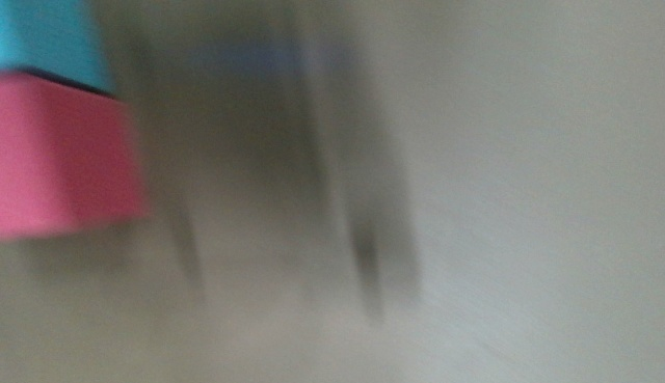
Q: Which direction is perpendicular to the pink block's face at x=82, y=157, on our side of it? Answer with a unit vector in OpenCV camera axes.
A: (0.99, -0.10, -0.12)
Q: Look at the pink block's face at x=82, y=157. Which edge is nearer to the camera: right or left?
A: left
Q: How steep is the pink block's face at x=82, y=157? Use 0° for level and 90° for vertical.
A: 88°
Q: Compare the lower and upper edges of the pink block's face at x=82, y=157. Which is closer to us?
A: lower
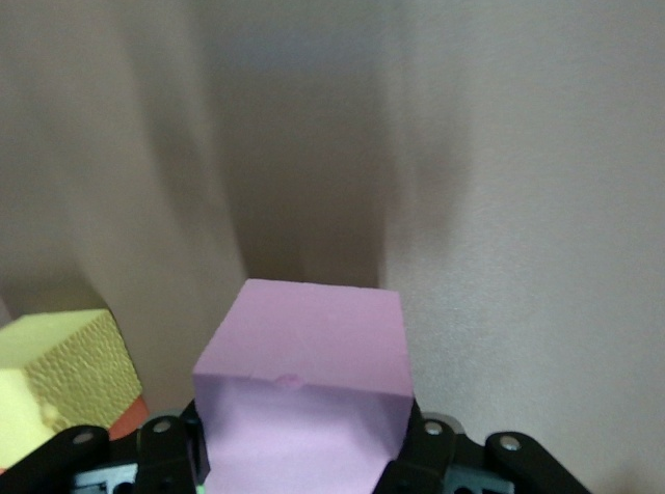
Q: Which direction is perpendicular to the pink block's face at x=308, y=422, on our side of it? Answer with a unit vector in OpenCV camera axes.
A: (-0.11, 0.35, -0.93)
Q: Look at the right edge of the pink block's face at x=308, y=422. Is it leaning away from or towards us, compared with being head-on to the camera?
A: towards
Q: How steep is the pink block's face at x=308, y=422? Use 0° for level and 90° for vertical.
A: 3°
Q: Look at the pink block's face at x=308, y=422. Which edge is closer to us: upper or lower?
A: upper
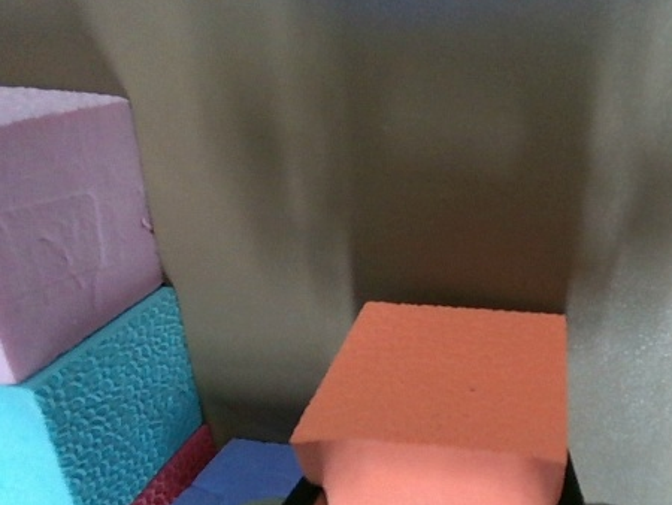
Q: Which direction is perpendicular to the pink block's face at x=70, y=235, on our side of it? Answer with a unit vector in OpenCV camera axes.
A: (0.92, 0.10, -0.37)
